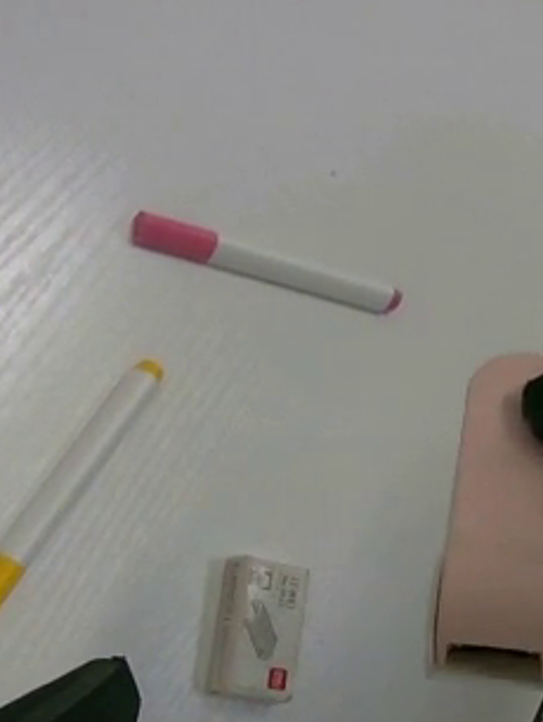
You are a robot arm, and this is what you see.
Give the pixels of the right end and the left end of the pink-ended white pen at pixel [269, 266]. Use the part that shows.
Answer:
[398, 305] and [132, 226]
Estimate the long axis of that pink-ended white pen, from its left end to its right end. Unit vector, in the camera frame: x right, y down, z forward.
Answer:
(0.88, 0.19, 0.44)
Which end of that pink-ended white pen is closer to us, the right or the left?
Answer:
left
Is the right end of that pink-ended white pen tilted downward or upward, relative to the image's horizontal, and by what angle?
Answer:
17 degrees down
